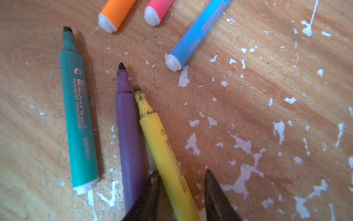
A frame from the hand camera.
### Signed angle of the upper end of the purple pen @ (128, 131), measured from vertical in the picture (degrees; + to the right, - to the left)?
-6

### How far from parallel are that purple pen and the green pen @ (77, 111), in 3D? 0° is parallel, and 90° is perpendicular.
4°.

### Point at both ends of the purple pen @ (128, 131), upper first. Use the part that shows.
(121, 62) and (136, 209)

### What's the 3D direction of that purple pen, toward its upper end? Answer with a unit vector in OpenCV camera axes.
x=-0.17, y=-0.98, z=0.12

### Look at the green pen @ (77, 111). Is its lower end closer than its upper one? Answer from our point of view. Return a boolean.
True

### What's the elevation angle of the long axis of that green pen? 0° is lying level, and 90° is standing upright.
0°.

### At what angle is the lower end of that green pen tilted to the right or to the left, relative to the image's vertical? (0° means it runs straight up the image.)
To the right by 7°.

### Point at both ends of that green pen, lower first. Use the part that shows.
(87, 192) and (66, 26)

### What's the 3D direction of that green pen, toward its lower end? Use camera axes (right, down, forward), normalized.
x=0.24, y=0.96, z=-0.11

